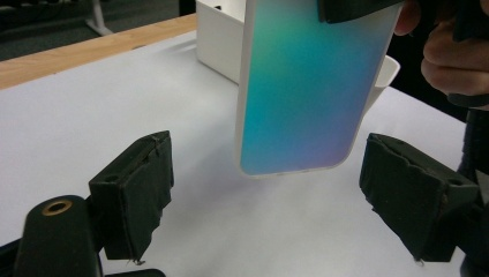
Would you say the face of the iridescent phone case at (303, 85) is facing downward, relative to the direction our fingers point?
Yes.
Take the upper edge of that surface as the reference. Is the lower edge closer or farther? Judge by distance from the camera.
Farther.
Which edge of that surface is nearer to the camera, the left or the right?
Left.
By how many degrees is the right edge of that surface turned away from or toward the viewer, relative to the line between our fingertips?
Away by 11 degrees.
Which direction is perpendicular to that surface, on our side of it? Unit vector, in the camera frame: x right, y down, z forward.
x=0.19, y=0.55, z=-0.81
